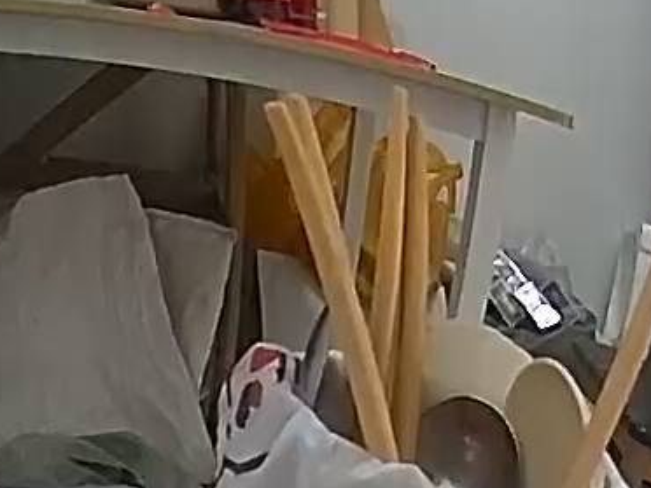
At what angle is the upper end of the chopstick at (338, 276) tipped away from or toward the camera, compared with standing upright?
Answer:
toward the camera by 11°
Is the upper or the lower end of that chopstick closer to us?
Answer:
the upper end
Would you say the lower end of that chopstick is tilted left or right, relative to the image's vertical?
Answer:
right
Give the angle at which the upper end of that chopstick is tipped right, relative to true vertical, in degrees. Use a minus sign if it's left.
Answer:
-23
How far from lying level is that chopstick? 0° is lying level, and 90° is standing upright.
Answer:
65°
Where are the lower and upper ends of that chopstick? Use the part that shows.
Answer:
(382, 460) and (279, 97)
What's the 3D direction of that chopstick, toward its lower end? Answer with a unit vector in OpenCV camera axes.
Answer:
x=0.22, y=0.92, z=0.32
